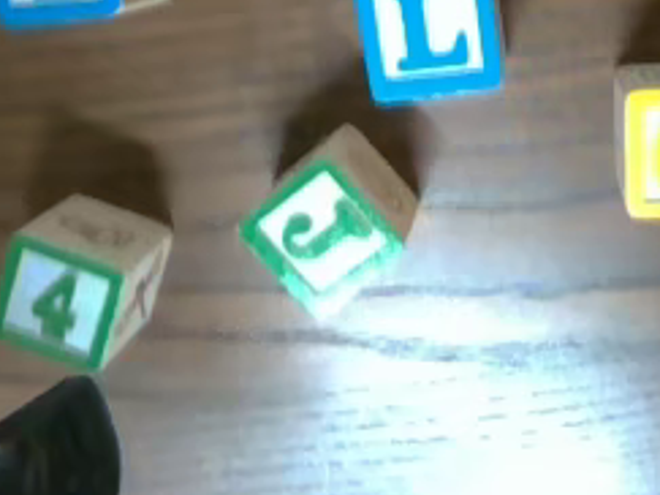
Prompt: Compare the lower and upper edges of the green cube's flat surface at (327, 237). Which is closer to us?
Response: The upper edge

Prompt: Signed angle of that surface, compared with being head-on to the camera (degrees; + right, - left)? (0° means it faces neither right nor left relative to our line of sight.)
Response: -14

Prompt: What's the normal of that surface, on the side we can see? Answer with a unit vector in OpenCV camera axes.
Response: (-0.22, 0.37, -0.90)

